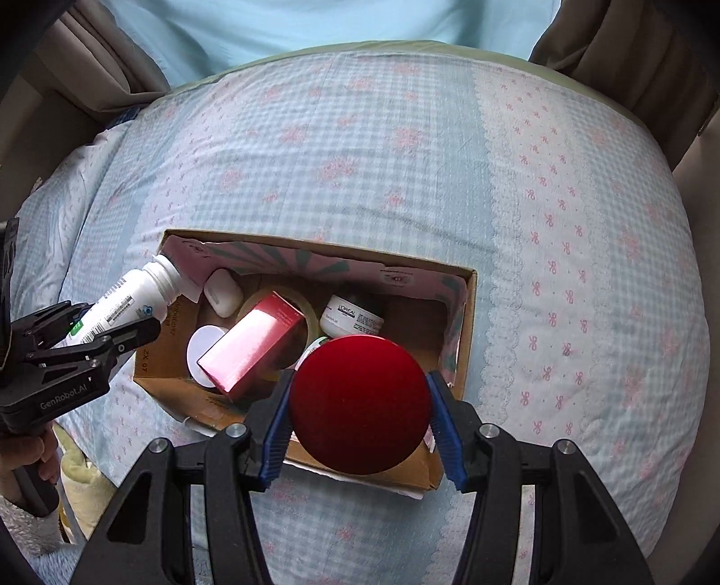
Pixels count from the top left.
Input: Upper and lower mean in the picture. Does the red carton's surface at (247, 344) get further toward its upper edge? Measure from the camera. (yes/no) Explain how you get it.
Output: Normal (right, down, forward): x=0.30, y=-0.55, z=-0.78
Result: yes
